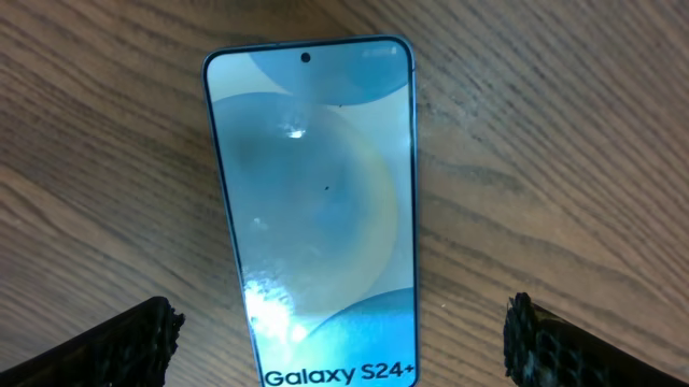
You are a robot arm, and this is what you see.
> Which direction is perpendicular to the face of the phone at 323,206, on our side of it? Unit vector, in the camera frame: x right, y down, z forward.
(0.02, 0.29, -0.96)
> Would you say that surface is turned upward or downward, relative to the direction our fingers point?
up
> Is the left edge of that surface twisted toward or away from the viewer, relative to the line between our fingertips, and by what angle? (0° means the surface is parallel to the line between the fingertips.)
toward by 1 degree
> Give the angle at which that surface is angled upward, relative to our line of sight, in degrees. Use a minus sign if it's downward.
-19
